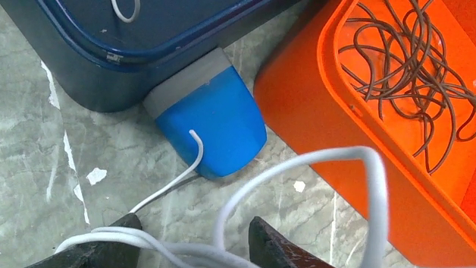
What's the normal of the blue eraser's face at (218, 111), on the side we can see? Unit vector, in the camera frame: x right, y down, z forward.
(0.49, -0.14, -0.86)

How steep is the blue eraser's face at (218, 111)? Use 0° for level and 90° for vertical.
3 degrees

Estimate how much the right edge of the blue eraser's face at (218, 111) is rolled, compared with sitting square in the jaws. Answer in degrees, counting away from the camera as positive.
24

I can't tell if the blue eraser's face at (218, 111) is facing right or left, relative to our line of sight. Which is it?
right

